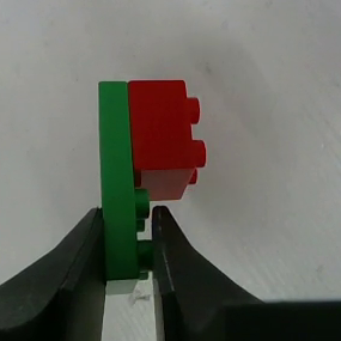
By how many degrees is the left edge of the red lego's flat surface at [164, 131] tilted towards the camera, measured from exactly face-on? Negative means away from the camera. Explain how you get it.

Normal (right, down, forward): (0.11, -0.36, -0.93)
Result: 6

